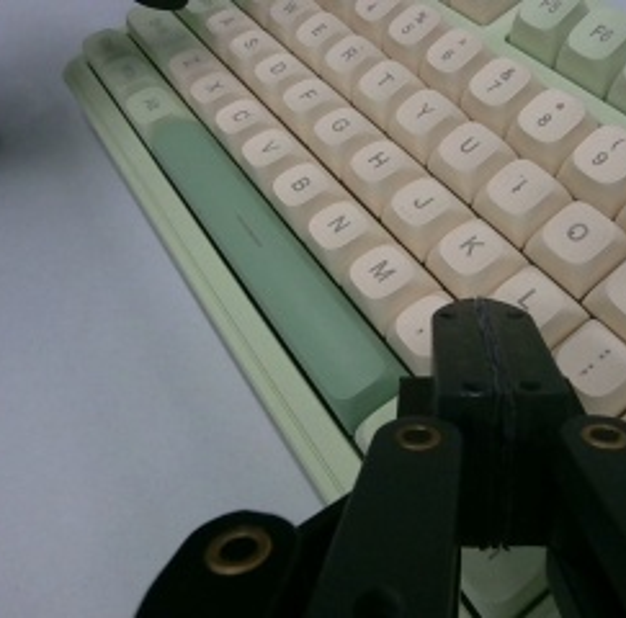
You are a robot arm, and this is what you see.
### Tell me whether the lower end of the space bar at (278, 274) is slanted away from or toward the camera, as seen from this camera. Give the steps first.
Ends: lower (381, 407); upper (162, 124)
Axis, upper to lower (right, down, forward): (0.49, 0.64, -0.59)
Result: Toward.

